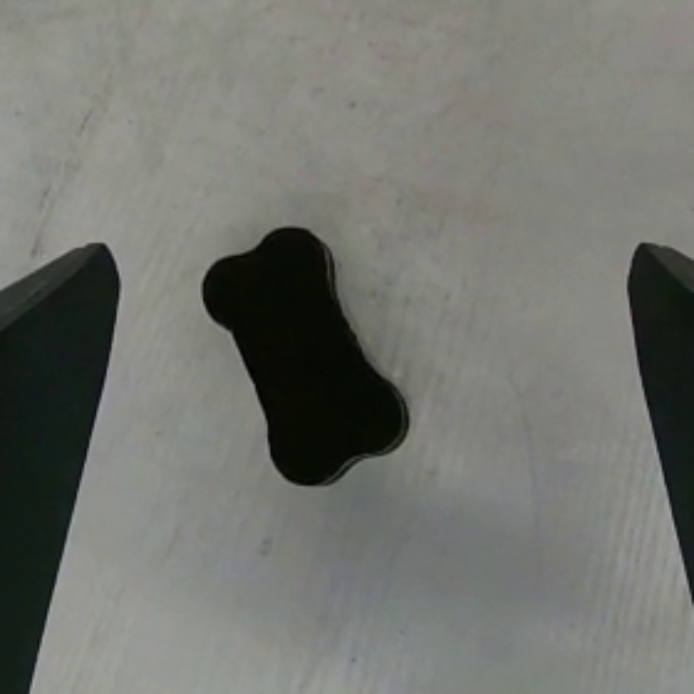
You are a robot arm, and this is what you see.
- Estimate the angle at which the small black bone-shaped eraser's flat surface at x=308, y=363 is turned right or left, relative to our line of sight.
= left by 9°
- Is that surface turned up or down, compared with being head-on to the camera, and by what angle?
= up by 6°
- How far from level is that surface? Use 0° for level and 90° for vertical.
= 1°
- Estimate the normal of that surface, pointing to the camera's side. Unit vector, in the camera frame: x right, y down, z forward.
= x=-0.12, y=-0.11, z=-0.99
